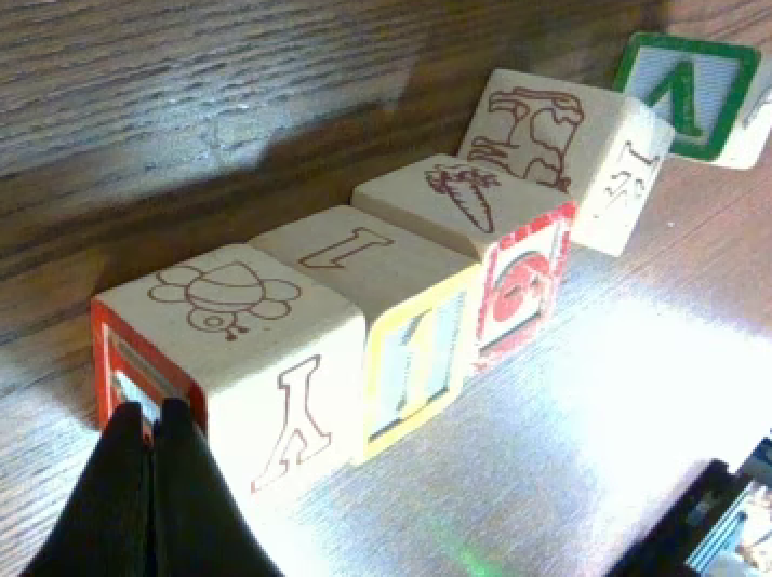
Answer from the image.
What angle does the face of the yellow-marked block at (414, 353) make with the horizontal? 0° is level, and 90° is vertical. 1 degree
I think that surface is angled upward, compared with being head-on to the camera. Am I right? No
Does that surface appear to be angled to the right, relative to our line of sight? Yes
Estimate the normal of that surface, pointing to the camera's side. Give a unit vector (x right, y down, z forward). [0.76, 0.40, -0.51]
